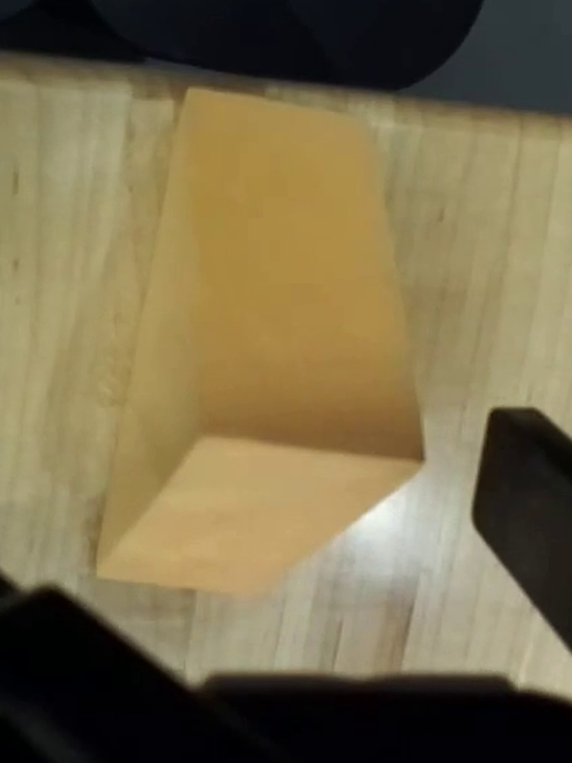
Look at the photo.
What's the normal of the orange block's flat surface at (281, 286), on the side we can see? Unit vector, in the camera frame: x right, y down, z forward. (0.34, -0.46, -0.82)
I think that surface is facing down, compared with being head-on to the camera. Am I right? No.
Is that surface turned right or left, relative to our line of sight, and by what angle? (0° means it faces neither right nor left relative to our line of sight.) 23 degrees right.
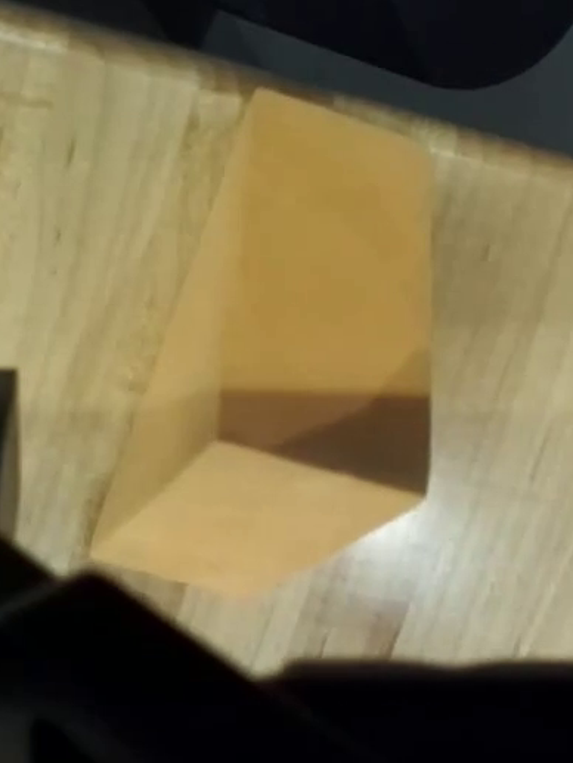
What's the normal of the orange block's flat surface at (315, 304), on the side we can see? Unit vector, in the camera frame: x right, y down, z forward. (0.38, -0.40, -0.84)
